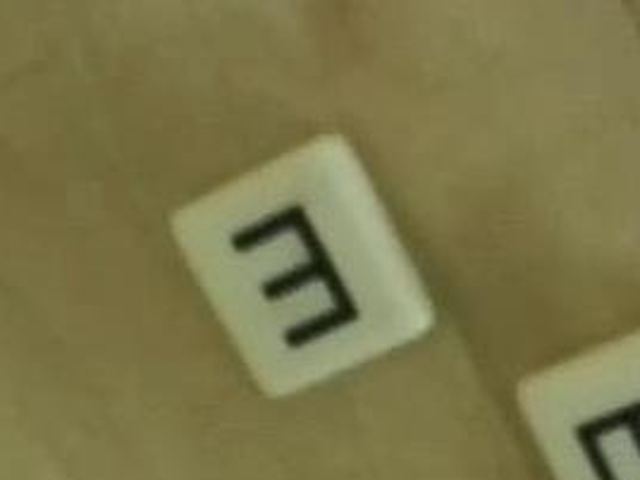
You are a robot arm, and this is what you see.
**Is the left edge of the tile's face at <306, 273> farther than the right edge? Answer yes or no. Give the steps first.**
Normal (right, down, forward): x=-0.37, y=0.23, z=-0.90
Result: yes

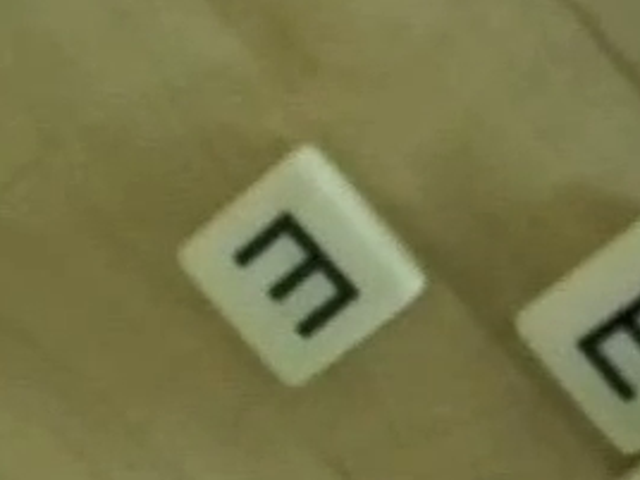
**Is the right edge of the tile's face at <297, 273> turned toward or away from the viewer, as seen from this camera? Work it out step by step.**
Normal (right, down, forward): x=-0.25, y=0.29, z=-0.92
Result: toward

